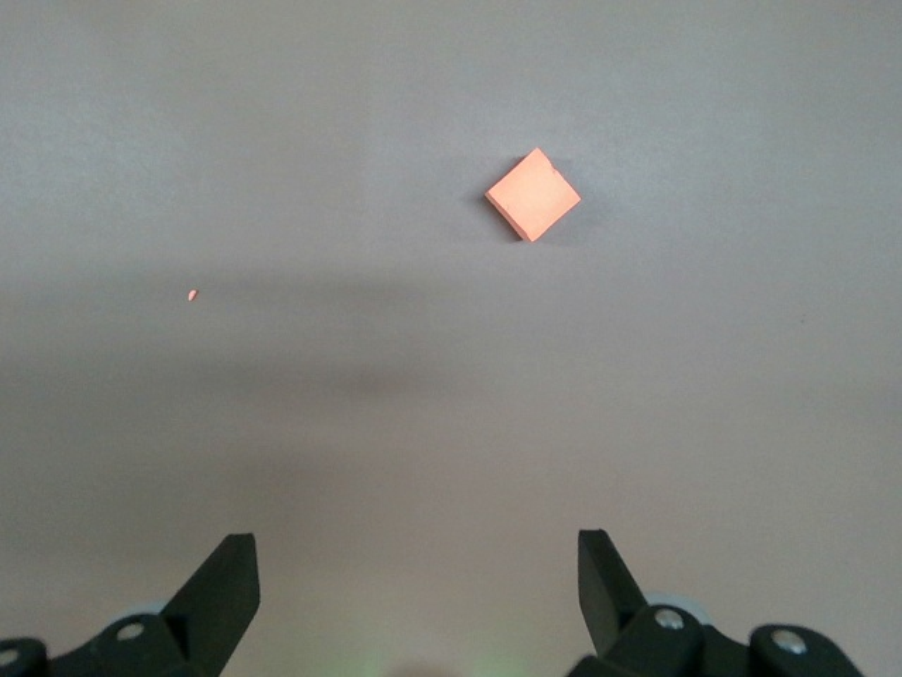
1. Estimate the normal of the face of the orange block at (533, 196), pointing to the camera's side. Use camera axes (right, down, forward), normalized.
[-0.09, 0.09, -0.99]
